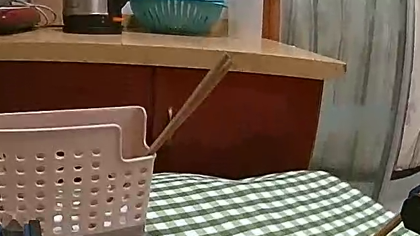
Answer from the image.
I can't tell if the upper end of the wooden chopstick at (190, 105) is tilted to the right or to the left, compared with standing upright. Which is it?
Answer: Right
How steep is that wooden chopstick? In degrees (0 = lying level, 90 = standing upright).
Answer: 55 deg
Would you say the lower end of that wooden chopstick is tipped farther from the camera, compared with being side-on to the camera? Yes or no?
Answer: Yes
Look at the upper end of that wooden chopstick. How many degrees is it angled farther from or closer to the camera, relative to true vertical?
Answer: Closer by 4 deg
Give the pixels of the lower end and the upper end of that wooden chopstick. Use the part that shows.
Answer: (149, 153) and (231, 55)
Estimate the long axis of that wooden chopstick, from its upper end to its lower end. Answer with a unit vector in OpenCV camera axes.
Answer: [-0.65, 0.72, 0.23]
